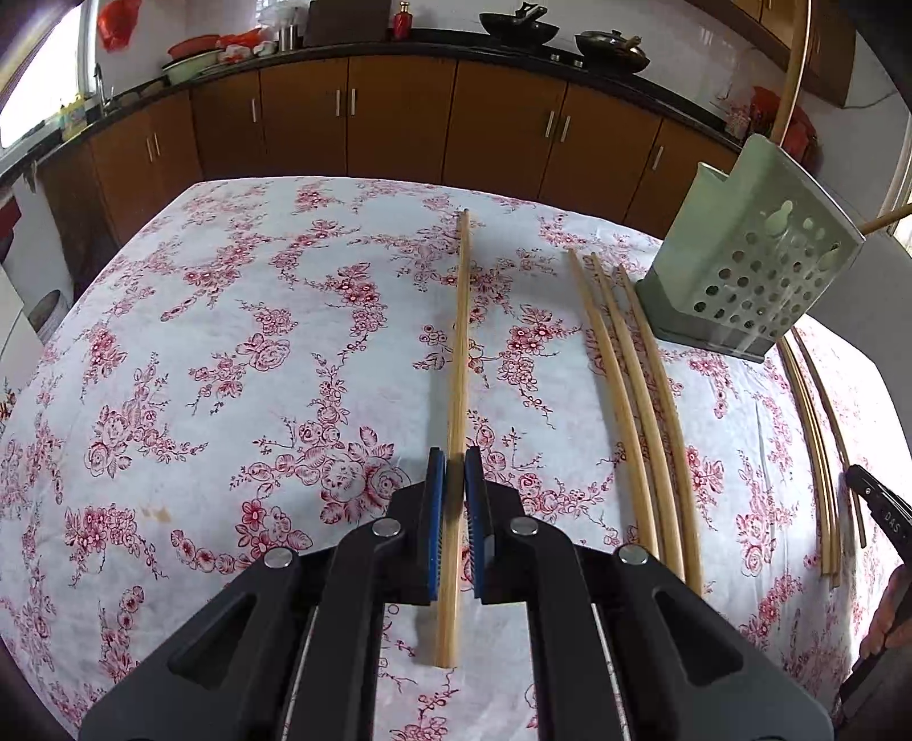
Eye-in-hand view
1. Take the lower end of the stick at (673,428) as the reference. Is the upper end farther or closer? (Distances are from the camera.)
Farther
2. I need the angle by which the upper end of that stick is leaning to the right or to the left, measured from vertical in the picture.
To the left by 13 deg
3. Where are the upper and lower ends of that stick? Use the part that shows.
(619,264) and (694,596)
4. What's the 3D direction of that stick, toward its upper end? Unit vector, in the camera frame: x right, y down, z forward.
[0.09, -0.79, 0.61]
